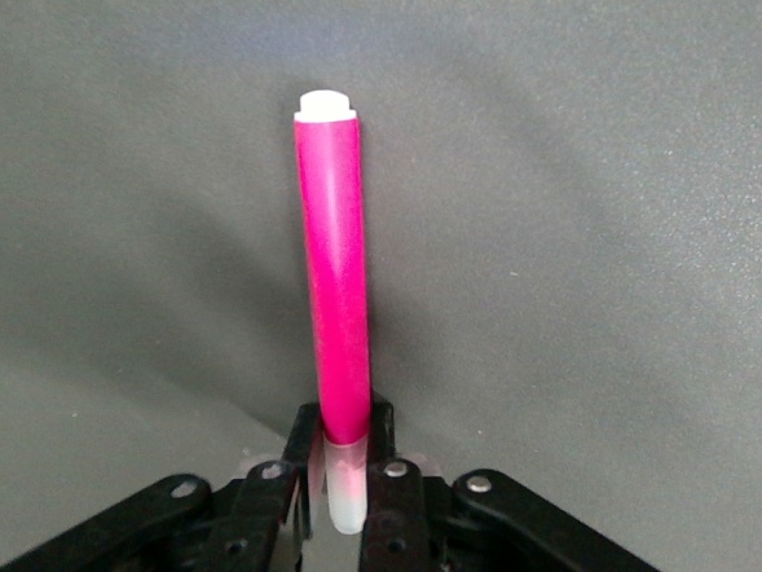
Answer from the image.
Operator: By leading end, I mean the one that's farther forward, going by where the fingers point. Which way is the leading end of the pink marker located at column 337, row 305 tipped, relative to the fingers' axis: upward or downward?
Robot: Down.
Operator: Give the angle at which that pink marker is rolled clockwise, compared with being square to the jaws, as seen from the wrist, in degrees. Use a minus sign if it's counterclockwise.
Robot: -1
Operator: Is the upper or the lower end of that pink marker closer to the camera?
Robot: The upper end.
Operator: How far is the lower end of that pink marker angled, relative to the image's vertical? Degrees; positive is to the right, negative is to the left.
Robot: 4
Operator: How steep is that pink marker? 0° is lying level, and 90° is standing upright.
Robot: 3 degrees.
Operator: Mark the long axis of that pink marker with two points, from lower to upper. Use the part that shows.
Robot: column 353, row 532 and column 323, row 90
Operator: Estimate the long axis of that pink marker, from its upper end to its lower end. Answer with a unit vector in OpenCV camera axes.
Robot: [0.03, 0.91, 0.41]
